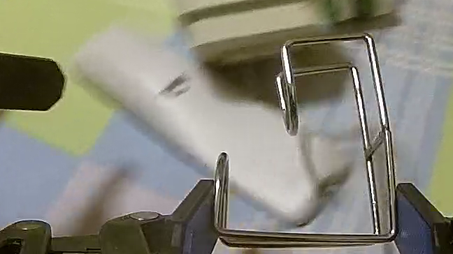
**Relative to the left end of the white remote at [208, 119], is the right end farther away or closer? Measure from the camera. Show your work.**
Ends: right [329, 201]; left [90, 34]
Axis, left to right (right, down, forward): x=0.75, y=0.51, z=-0.42
Result: Closer

